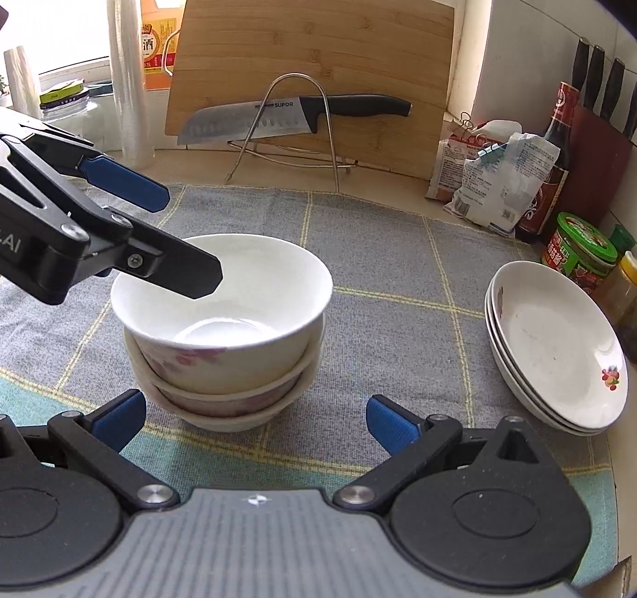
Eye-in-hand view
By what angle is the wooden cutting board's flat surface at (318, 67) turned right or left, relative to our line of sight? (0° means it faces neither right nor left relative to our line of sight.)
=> Left by 5 deg.
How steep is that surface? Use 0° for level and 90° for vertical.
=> 67 deg.
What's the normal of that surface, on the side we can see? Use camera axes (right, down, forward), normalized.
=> x=-0.09, y=0.37, z=-0.92
